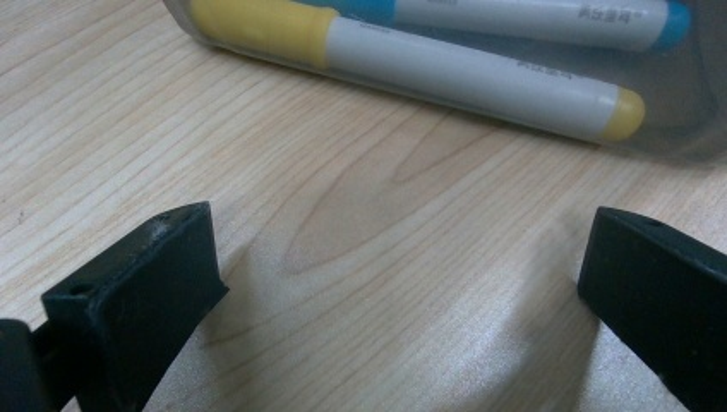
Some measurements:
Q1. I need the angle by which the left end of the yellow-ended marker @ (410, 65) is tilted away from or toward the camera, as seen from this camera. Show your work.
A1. Ends: left (187, 15); right (642, 119)
Axis, right to left (right, down, forward): [-0.96, -0.26, 0.11]
Result: 6° away

